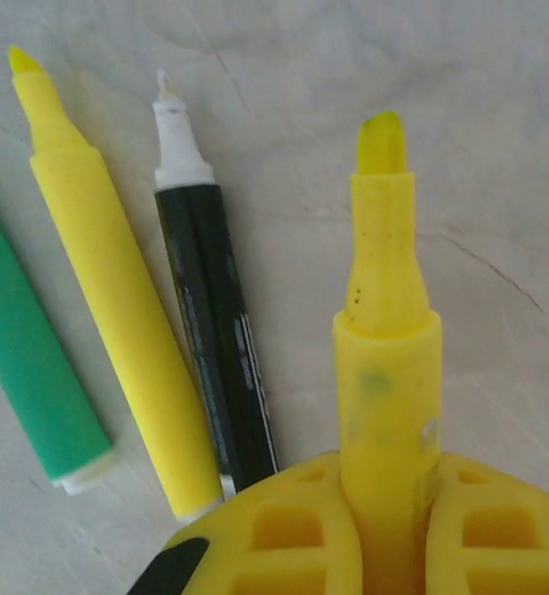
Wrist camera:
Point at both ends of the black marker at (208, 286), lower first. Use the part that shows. (253, 486) and (160, 71)
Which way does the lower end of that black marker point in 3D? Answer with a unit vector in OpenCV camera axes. x=0.20, y=0.98, z=0.04
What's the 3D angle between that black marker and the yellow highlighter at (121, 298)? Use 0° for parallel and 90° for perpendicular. 9 degrees.
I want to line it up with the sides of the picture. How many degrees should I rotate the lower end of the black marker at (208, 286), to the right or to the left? Turn it 13 degrees left.
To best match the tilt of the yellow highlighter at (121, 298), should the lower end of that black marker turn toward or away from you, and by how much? Turn it 3 degrees toward me.
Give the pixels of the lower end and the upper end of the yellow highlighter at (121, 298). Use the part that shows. (210, 509) and (15, 47)
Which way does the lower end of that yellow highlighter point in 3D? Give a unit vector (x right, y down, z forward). x=0.36, y=0.93, z=0.00
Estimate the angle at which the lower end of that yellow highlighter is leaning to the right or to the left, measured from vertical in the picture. 23 degrees right.
